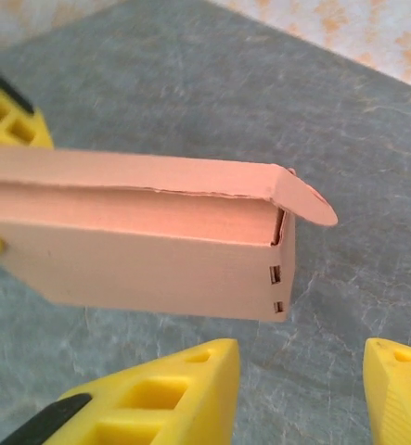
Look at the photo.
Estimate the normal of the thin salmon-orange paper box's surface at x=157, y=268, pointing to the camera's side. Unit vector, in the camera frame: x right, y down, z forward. [-0.22, 0.83, -0.52]
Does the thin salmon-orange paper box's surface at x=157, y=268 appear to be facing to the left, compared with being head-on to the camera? Yes
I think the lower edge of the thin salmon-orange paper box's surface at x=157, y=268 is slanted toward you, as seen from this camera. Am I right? No
